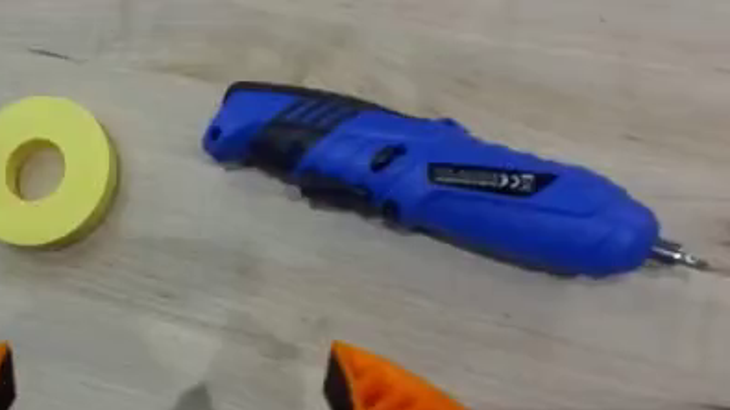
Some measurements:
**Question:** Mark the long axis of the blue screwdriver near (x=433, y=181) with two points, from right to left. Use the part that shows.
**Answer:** (x=705, y=268) and (x=212, y=110)

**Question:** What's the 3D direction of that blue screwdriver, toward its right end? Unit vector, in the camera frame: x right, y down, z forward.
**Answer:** x=0.93, y=0.35, z=-0.10

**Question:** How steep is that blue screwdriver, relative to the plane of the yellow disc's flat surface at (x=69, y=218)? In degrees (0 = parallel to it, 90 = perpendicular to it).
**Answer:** 2 deg

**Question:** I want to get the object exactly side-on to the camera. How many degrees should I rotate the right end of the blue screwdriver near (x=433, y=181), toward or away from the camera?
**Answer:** turn it away from the camera by 2 deg

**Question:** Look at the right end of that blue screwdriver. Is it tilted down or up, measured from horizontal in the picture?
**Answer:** down

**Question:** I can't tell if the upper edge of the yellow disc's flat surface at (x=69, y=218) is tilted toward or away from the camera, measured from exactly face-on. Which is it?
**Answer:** away

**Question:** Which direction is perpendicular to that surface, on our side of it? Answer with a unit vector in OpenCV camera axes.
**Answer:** x=0.05, y=-0.30, z=-0.95

